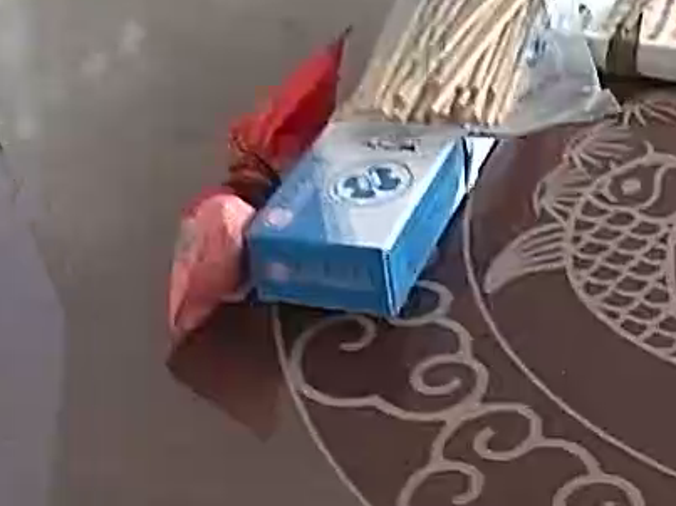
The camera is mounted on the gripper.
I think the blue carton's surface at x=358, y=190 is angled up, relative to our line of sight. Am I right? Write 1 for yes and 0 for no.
1

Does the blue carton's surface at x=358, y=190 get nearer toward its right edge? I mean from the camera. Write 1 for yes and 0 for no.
1

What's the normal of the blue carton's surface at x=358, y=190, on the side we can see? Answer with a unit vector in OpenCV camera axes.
x=-0.13, y=-0.79, z=-0.60

